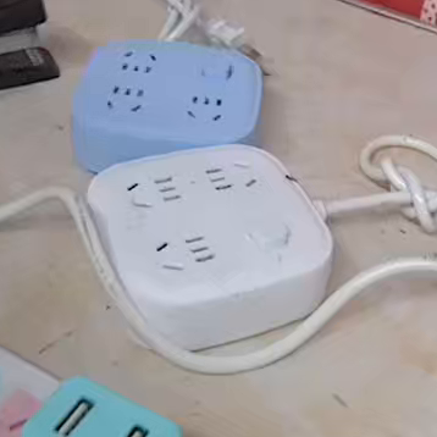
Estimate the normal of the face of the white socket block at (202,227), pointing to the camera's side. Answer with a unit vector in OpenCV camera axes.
[0.05, -0.78, -0.62]
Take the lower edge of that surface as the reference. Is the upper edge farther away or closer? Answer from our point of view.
farther away
